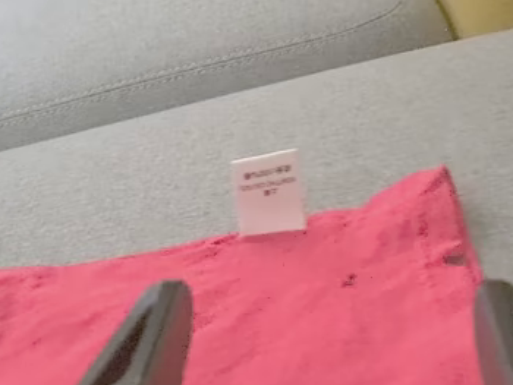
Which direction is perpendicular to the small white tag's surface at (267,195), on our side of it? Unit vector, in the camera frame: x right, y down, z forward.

[0.03, 0.38, -0.93]

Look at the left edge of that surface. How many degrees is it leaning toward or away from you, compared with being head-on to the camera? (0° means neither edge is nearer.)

3 degrees toward

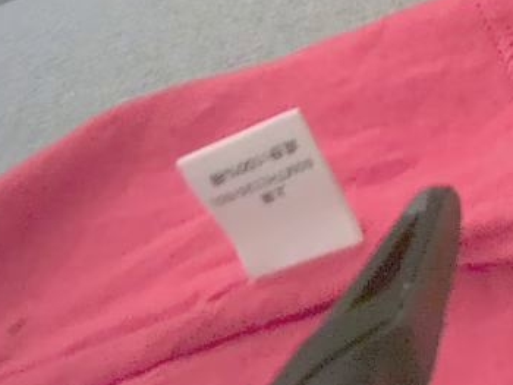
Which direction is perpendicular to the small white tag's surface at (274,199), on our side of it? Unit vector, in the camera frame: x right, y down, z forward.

[-0.12, 0.55, -0.83]

